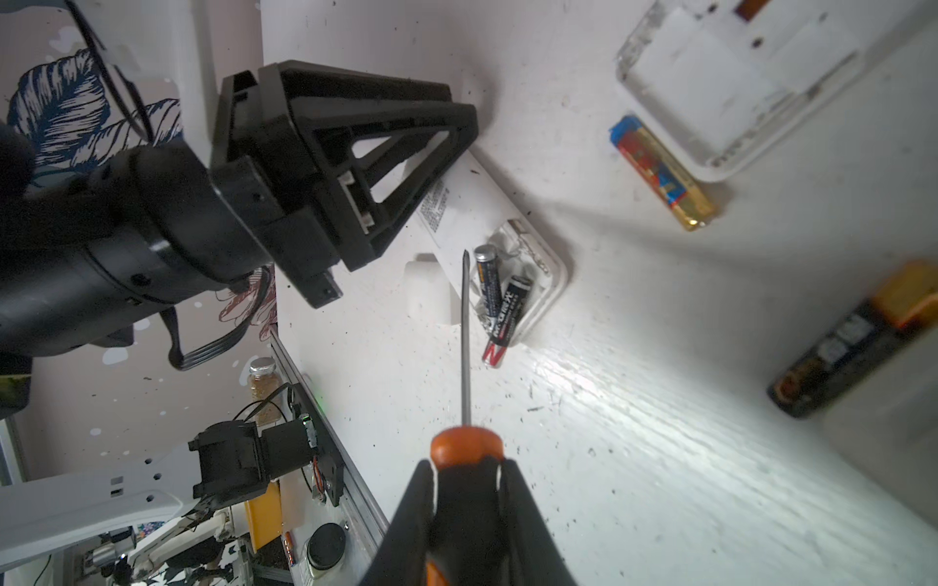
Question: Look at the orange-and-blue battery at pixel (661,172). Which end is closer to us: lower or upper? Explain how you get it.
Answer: Ends: upper (619,120); lower (705,225)
Axis, lower to upper (right, down, forward): (-0.43, -0.84, 0.34)
Result: lower

